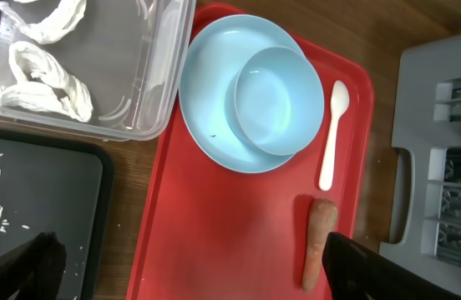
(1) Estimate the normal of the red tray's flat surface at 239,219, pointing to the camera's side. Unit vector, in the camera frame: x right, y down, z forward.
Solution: (0.46, 0.01, -0.89)
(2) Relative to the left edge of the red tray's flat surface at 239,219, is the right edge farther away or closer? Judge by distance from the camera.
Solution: Farther away.
